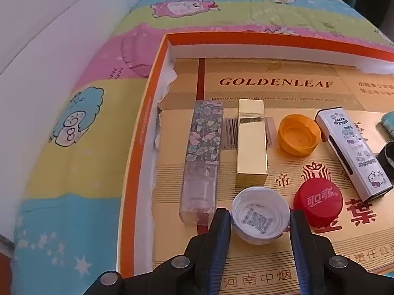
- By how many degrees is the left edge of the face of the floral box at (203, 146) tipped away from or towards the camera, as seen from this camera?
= 2 deg away
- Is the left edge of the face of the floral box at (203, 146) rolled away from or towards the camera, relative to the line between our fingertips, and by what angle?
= 9 deg towards
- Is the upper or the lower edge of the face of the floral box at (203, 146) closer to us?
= lower
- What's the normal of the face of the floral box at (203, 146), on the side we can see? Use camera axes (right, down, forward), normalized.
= [-0.05, -0.56, -0.83]
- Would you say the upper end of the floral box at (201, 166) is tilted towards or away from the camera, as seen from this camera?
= away
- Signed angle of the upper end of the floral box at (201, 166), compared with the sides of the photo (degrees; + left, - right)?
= -6
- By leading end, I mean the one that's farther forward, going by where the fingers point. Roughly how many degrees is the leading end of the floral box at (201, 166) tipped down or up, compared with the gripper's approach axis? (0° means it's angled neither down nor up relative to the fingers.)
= 44 deg up
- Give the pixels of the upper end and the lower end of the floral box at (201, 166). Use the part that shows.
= (210, 100) and (195, 233)
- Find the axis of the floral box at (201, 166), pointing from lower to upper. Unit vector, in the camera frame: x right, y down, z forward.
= [0.12, -0.85, 0.52]
